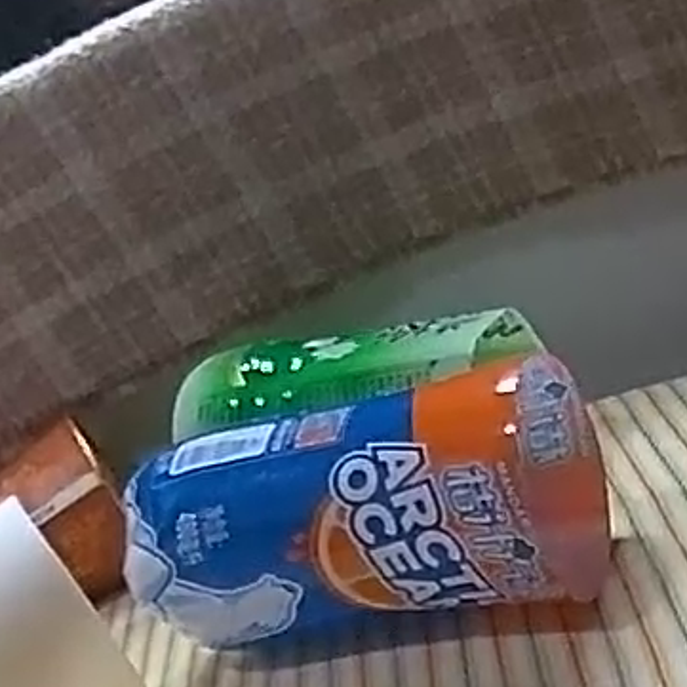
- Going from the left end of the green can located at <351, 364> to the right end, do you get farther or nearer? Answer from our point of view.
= Nearer.
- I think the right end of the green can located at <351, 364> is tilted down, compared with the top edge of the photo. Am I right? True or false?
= False.
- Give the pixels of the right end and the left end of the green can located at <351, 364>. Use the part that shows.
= <538, 333> and <165, 406>
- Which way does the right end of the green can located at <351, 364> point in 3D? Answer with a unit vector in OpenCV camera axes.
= x=0.85, y=-0.19, z=-0.49
